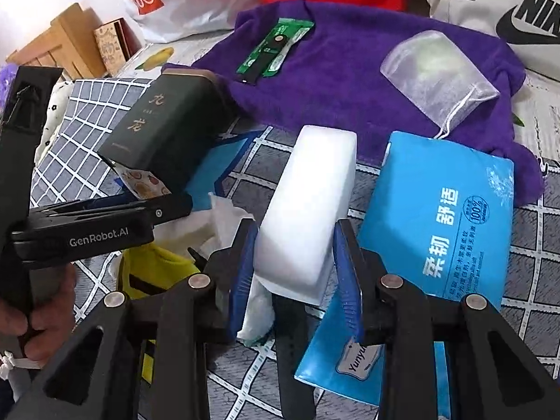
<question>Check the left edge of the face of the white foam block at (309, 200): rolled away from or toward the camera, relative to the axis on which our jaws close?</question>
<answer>away</answer>
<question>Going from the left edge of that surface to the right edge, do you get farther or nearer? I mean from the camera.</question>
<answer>nearer</answer>
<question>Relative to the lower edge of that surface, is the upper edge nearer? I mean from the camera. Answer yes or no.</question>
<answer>no</answer>
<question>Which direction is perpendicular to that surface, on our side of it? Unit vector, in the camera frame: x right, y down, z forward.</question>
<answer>x=-0.25, y=-0.45, z=-0.86</answer>
